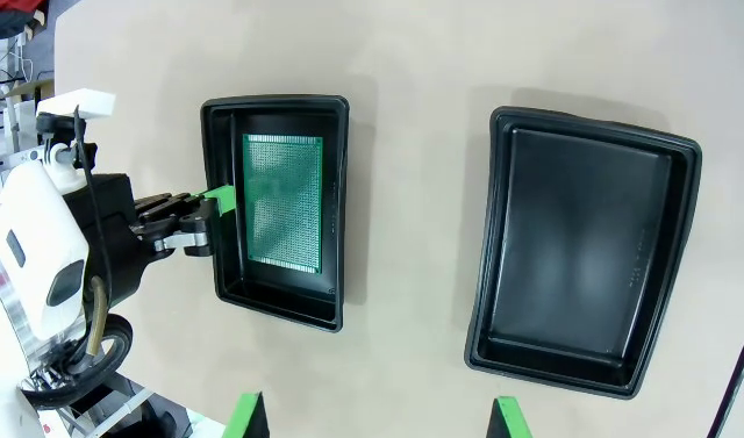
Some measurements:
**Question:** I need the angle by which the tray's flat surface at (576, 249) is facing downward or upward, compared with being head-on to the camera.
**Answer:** Down by 17°

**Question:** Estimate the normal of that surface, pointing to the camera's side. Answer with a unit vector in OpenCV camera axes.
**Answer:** x=-0.39, y=0.24, z=-0.89

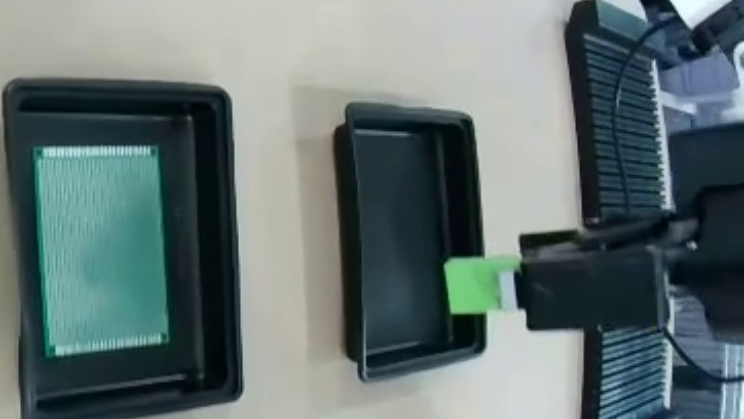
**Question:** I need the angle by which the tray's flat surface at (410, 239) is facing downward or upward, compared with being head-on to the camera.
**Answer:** Up by 2°

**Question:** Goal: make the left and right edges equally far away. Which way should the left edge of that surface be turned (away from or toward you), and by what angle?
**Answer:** Turn it away from me by 46°

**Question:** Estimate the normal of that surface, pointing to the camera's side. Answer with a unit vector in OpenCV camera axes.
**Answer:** x=0.69, y=-0.05, z=-0.72

